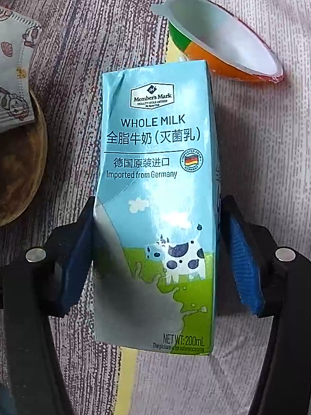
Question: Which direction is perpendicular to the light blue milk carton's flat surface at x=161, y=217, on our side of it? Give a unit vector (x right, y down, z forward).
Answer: [-0.25, -0.02, -0.97]

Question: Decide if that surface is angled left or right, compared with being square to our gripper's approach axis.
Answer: left

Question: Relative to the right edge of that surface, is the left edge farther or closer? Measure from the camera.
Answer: farther

